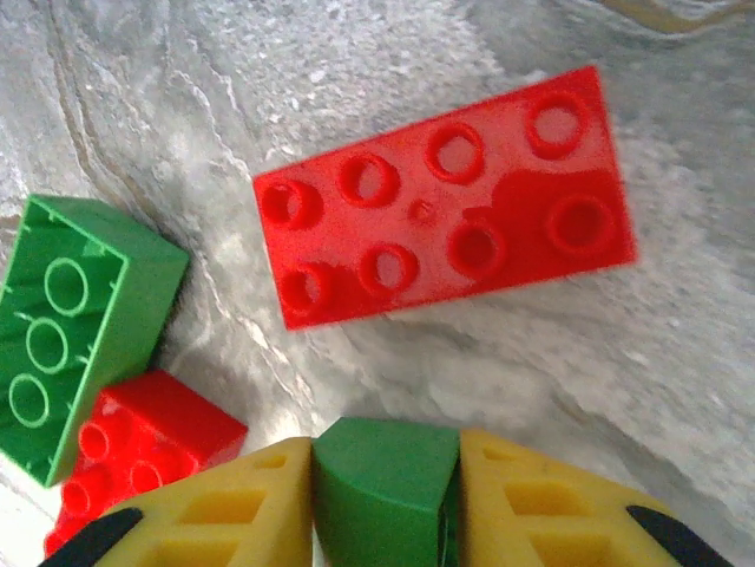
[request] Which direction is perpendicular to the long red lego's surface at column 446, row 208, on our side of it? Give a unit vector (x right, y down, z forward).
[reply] x=-0.31, y=0.10, z=-0.94
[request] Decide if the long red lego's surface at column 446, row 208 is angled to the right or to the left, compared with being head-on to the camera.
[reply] To the left
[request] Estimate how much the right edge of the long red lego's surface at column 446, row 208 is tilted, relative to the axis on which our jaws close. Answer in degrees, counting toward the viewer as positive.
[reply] 18
